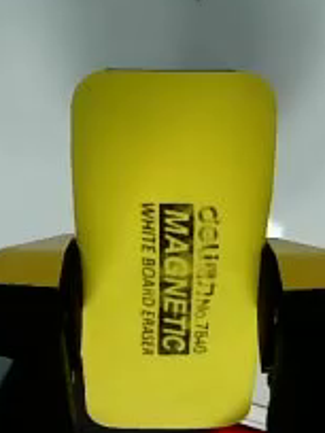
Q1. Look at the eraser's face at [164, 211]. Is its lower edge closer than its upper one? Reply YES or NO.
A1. NO

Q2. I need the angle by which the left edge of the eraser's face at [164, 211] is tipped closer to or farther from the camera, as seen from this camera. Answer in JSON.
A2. {"direction": "none", "degrees": 0}

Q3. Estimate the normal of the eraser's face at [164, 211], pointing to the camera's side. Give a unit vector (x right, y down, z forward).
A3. [0.00, 0.23, -0.97]

